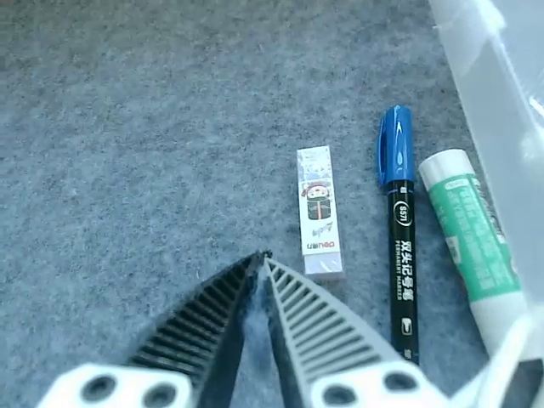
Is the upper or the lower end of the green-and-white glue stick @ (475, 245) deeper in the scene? the upper end
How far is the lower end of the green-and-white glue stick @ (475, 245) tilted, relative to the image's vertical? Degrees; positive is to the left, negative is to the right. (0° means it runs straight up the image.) -22
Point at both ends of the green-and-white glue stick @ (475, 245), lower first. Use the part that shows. (517, 349) and (437, 153)
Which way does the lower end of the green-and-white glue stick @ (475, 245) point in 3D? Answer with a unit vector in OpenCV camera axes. [0.14, 0.88, -0.46]
